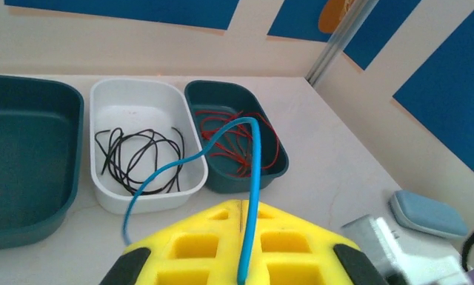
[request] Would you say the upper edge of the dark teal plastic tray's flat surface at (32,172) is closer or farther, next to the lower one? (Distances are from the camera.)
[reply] Farther.
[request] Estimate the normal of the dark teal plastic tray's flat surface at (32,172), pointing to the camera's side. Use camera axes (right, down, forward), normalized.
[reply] (0.36, -0.63, -0.69)
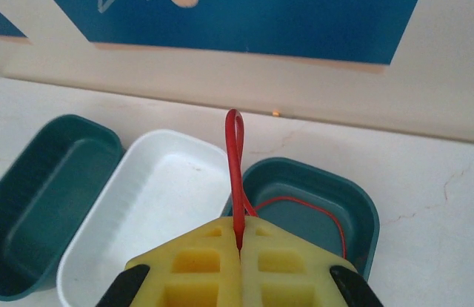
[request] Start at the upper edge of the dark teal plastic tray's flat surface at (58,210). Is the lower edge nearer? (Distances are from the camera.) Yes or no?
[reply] Yes.
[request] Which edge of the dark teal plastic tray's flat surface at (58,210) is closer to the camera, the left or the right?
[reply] Right.
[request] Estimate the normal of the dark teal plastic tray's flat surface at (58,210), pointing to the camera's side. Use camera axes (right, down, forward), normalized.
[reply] (-0.16, -0.38, -0.91)
